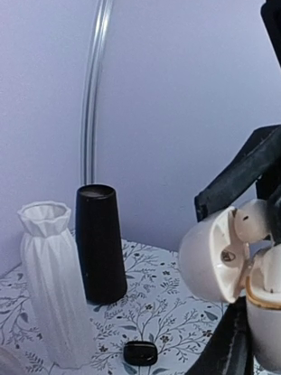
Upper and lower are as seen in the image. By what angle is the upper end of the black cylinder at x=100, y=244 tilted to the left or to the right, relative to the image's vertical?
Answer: 7° left
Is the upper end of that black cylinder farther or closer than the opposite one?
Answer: closer
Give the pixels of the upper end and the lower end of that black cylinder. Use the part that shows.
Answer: x=94, y=184 and x=109, y=304
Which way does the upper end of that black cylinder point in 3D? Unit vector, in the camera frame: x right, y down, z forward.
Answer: (-0.01, -0.96, -0.27)
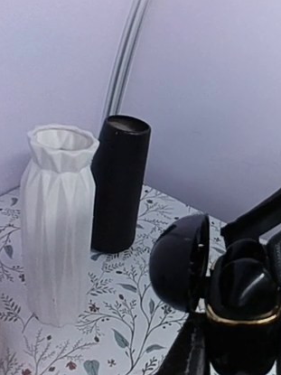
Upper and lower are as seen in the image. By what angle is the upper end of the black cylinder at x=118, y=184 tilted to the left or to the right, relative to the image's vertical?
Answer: 6° right
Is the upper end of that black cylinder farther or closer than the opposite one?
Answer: closer
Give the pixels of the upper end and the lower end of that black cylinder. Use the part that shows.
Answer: x=127, y=116 and x=114, y=253
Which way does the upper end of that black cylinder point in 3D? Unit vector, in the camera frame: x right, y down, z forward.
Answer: (0.12, -0.88, -0.45)
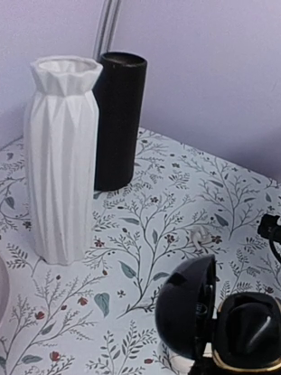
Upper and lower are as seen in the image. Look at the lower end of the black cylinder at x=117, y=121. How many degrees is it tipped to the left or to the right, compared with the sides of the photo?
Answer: 4° left
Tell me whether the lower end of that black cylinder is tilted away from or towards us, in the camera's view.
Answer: away
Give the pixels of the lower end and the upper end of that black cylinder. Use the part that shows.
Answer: x=115, y=190 and x=124, y=52
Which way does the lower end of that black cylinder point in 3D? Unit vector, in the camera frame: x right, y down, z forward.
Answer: (-0.05, 0.82, 0.57)
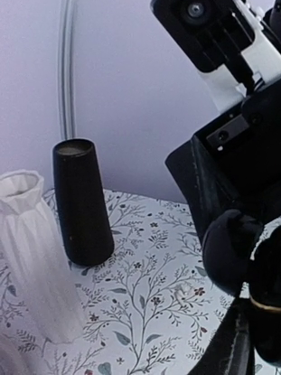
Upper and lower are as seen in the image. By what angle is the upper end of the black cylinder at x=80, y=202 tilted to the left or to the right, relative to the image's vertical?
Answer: 10° left
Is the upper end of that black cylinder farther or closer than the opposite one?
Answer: closer
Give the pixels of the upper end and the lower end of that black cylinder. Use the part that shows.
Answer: x=72, y=139 and x=94, y=265
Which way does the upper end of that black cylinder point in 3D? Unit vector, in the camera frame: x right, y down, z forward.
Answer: (-0.06, -0.89, -0.45)
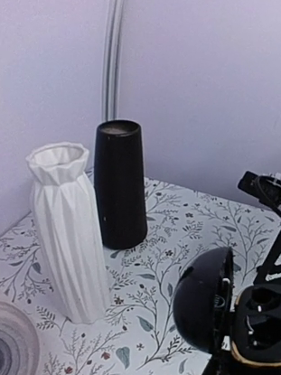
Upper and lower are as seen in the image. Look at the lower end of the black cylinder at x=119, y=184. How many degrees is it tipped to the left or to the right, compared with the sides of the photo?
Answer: 5° right
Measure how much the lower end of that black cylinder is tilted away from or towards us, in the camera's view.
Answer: 28° away
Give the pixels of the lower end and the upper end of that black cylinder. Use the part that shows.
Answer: x=127, y=248 and x=115, y=120
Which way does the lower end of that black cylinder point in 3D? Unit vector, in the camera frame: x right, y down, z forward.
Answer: (0.06, 0.88, 0.47)
